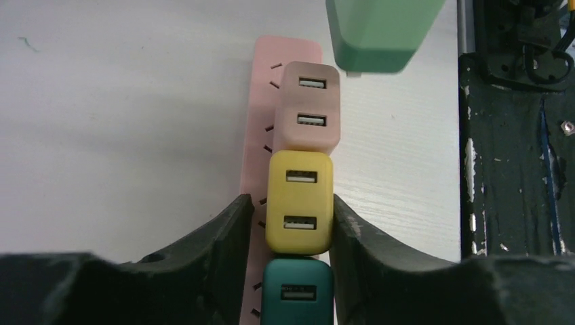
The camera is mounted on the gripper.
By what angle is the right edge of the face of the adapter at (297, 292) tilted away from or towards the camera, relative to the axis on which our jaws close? away by 4°
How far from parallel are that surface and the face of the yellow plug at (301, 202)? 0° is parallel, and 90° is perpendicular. 1°
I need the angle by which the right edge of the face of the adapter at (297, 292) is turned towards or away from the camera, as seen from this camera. away by 5°
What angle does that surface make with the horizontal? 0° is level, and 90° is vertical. 3°
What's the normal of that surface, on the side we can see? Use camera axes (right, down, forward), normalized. [0.06, -0.26, -0.96]
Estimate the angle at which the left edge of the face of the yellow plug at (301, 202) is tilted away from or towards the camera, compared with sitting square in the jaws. towards by 5°
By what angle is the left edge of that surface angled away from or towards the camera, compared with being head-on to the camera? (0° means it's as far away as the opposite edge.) towards by 7°
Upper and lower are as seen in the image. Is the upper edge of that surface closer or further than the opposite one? further
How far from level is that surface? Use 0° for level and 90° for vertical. 2°
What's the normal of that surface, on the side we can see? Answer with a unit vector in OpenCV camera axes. [0.07, -0.28, -0.96]
